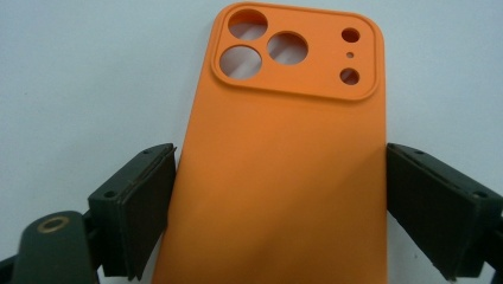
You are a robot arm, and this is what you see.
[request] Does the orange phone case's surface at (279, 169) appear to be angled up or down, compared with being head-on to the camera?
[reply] up
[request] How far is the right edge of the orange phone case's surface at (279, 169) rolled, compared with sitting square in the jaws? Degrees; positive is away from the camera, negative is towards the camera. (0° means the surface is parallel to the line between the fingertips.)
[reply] 0
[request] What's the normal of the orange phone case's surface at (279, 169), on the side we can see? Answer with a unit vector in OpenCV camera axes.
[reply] (-0.01, -0.27, -0.96)
